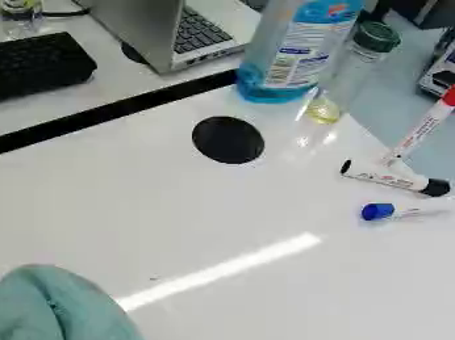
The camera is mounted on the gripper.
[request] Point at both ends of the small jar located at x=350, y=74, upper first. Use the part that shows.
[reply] x=385, y=24 and x=317, y=119
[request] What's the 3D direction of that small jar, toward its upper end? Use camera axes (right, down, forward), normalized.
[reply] x=0.33, y=-0.68, z=-0.65
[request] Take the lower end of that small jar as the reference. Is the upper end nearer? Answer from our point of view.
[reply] Yes
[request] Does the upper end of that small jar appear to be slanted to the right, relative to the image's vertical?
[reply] Yes
